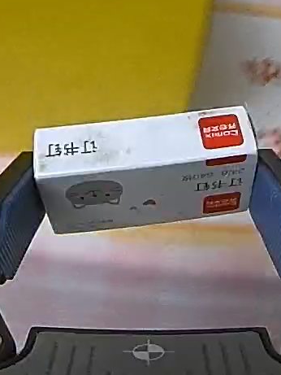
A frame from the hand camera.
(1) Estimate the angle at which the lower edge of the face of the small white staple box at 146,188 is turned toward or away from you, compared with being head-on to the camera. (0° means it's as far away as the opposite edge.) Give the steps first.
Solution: Normal (right, down, forward): (0.09, 0.71, -0.69)
Result: 46 degrees away from me
